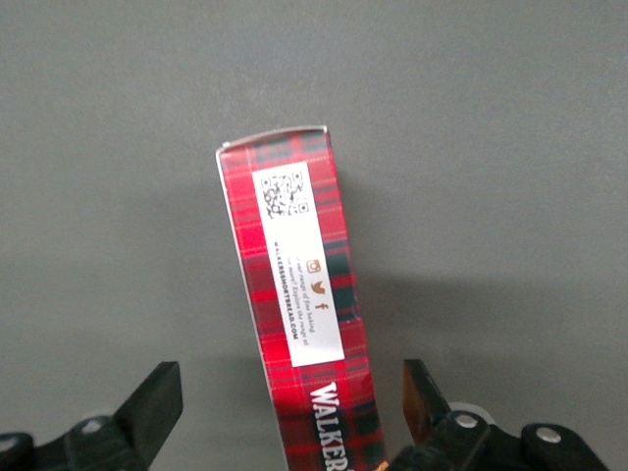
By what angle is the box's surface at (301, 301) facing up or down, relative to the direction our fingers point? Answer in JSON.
{"direction": "none", "degrees": 0}
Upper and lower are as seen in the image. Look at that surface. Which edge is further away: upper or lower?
Lower
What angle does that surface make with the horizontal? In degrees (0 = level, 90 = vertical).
3 degrees
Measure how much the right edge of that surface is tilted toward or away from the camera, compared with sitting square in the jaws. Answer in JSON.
{"direction": "toward", "degrees": 1}
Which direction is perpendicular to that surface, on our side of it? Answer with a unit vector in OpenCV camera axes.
(-0.02, 0.16, -0.99)
